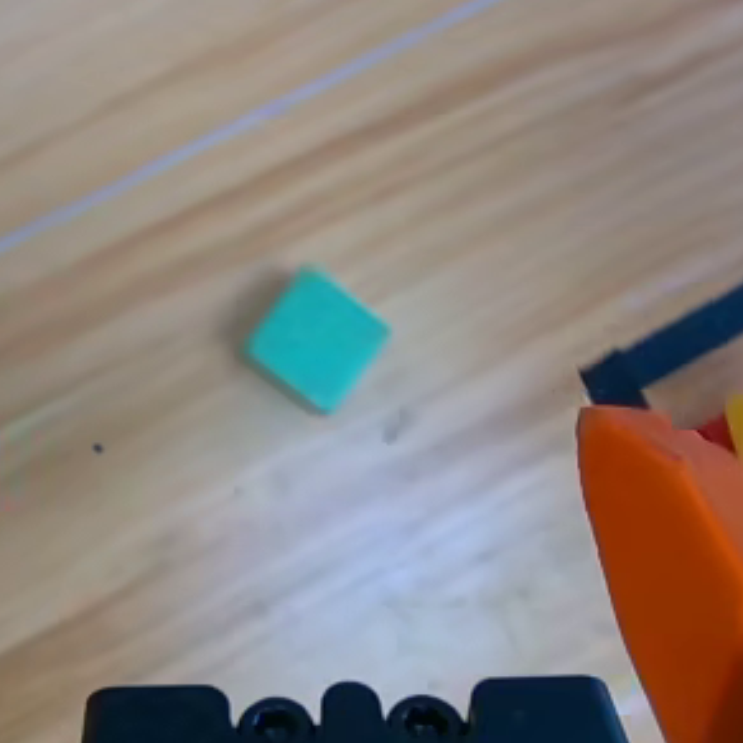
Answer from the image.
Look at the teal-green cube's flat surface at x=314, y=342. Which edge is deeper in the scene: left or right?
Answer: The right edge.
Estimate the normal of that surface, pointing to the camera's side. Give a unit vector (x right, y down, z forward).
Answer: (0.20, -0.04, -0.98)
